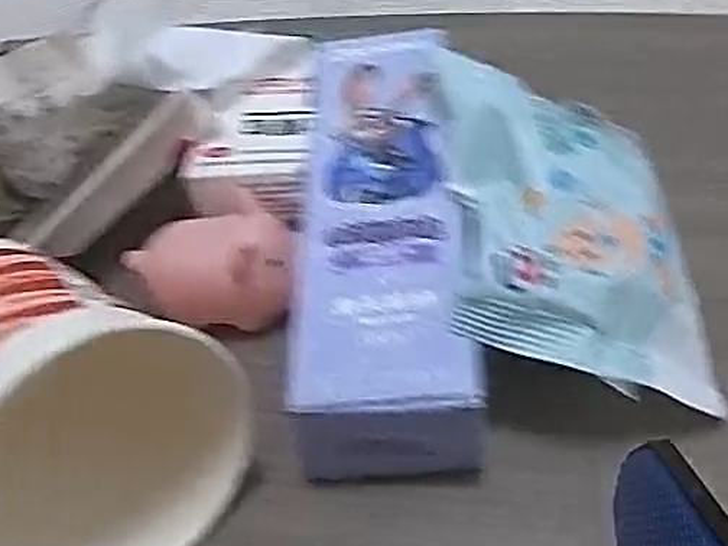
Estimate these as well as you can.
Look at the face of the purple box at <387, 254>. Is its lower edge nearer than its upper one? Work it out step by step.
Normal (right, down, forward): (-0.15, -0.68, -0.72)
Result: yes
